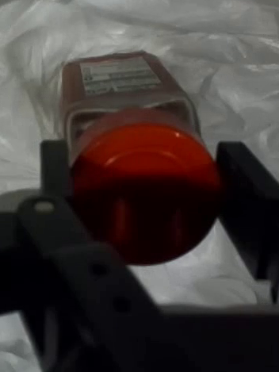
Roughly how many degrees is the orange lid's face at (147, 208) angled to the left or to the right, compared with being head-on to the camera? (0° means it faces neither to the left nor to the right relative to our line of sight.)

9° right

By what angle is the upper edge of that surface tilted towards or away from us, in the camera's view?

24° towards

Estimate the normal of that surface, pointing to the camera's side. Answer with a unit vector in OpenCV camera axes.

x=0.13, y=0.37, z=-0.92

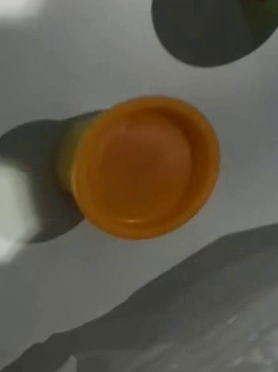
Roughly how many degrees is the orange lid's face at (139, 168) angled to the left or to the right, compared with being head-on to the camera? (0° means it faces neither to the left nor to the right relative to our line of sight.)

20° right

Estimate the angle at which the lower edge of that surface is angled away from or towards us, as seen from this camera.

8° away

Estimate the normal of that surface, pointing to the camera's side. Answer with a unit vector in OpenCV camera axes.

x=0.33, y=0.15, z=-0.93

